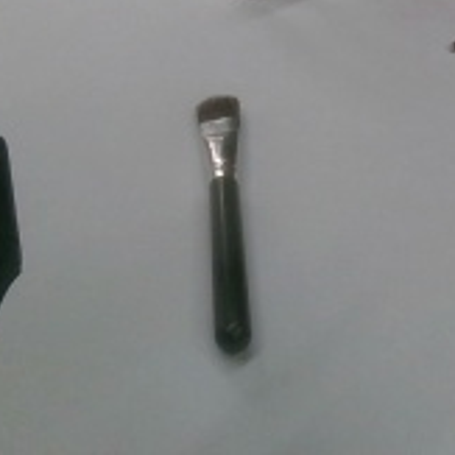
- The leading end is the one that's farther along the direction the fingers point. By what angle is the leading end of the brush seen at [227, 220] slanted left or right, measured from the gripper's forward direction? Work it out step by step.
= Ends: upper [218, 96]; lower [235, 353]
Axis, lower to upper (right, down, forward): (-0.05, -0.70, 0.72)
Fingers: (0.02, -0.46, 0.89)
Result: Left by 4°.
